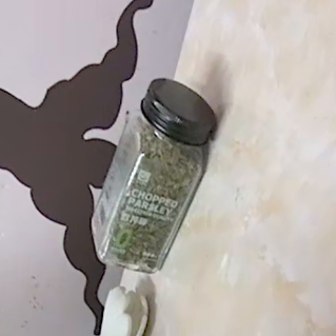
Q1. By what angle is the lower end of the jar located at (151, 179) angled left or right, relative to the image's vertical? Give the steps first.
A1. Ends: lower (119, 268); upper (185, 86)
Result: left by 20 degrees

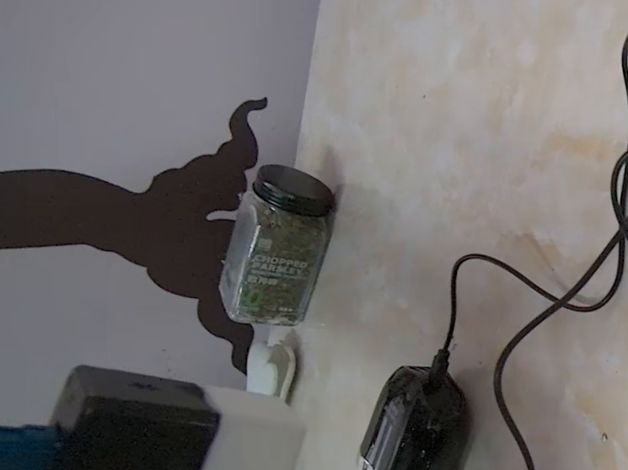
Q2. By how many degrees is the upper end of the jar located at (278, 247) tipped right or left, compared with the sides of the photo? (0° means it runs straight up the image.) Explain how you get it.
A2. Ends: upper (297, 170); lower (259, 325)
Result: right by 14 degrees

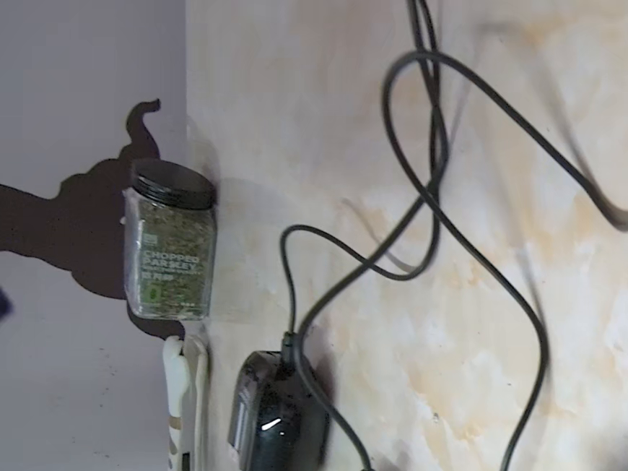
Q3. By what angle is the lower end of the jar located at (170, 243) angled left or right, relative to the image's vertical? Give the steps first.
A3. Ends: lower (171, 321); upper (170, 162)
Result: 0 degrees

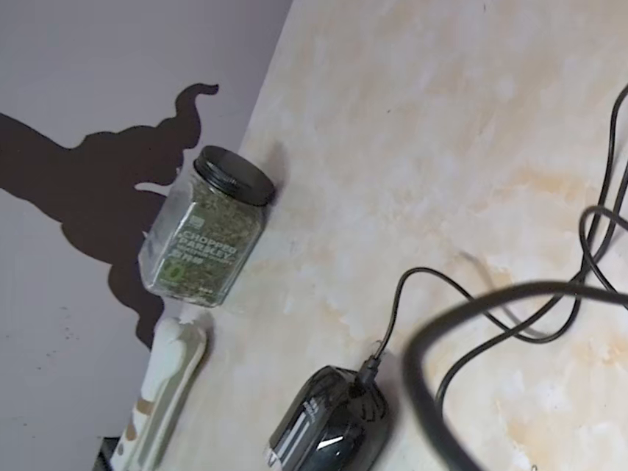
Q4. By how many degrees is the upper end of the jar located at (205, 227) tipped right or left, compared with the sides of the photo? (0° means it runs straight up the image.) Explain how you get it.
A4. Ends: upper (240, 156); lower (170, 299)
Result: right by 26 degrees

